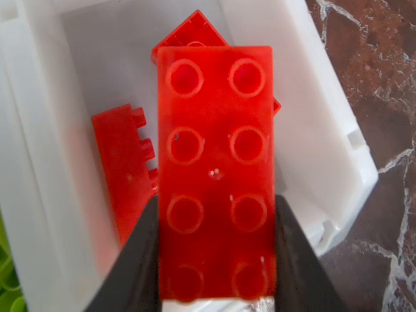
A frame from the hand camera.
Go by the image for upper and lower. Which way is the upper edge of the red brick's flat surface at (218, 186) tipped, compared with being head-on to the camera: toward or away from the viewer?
toward

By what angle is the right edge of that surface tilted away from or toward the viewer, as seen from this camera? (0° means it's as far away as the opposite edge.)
away by 4 deg

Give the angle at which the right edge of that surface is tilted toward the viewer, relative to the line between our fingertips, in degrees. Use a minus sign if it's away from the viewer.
-3

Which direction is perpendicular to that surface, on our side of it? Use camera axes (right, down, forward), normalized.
(0.03, 0.22, -0.98)

